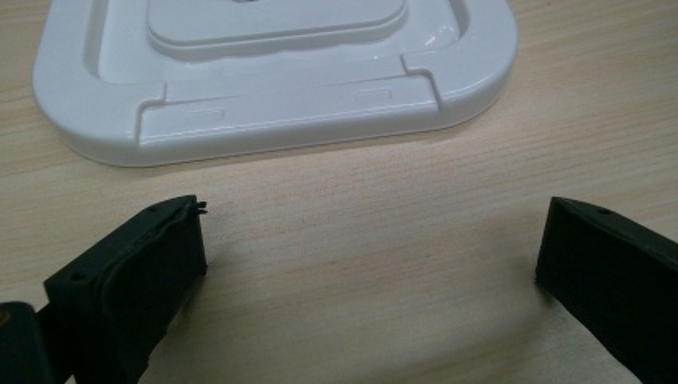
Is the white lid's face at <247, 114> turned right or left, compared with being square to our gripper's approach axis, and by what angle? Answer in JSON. {"direction": "left", "degrees": 1}
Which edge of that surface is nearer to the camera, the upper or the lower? Lower
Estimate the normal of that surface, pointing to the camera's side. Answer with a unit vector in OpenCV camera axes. (-0.01, -0.42, -0.91)
